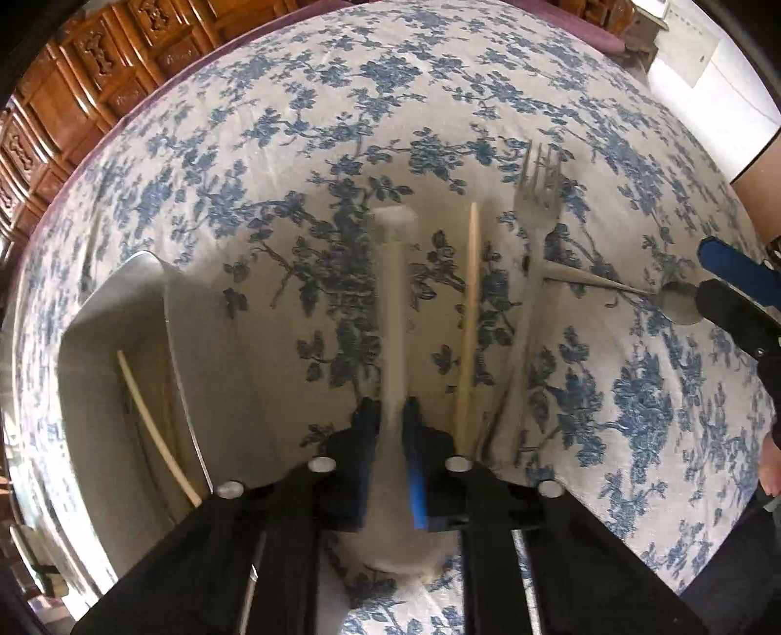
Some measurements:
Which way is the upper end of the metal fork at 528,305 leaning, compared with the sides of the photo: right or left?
Right.
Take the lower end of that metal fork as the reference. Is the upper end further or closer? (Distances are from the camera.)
Further.
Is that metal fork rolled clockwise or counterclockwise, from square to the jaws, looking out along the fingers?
Clockwise.
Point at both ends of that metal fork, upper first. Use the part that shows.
539,143 and 491,465
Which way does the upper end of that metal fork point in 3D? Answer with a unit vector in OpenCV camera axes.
(0.28, -0.93, 0.22)
